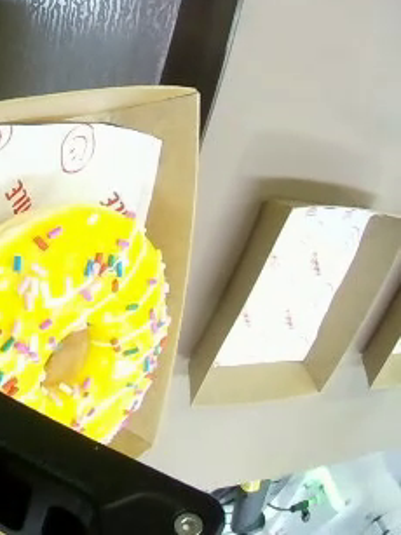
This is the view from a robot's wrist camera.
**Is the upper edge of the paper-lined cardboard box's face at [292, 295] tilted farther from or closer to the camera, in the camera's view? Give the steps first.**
Normal (right, down, forward): [0.49, 0.54, -0.68]
Result: closer to the camera

